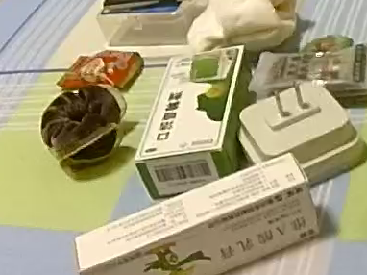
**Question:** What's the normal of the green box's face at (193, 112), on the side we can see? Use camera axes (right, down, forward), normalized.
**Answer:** (-0.29, -0.77, -0.56)

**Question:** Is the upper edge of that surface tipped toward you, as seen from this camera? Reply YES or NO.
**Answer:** NO

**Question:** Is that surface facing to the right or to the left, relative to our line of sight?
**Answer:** Left.

